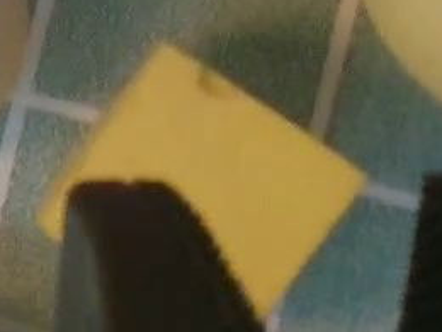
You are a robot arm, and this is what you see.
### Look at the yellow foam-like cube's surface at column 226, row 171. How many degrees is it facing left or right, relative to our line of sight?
Right by 4 degrees

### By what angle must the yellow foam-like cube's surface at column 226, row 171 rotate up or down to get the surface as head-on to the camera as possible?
Turn it up by 6 degrees

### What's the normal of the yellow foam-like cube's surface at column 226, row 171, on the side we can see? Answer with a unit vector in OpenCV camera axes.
x=0.07, y=0.09, z=-0.99

